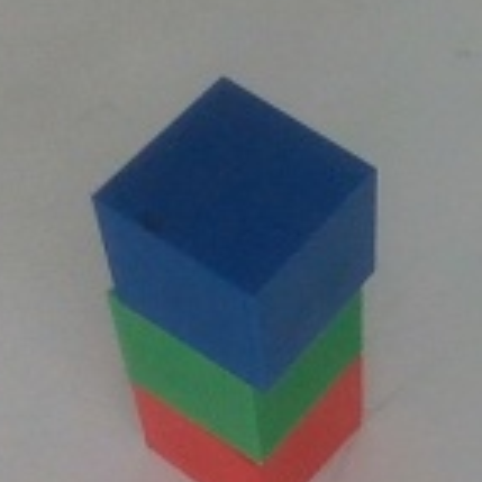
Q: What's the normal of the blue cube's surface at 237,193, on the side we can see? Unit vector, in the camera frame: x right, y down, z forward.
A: (-0.10, -0.54, -0.83)
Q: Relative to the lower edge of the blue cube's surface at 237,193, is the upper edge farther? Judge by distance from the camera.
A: yes
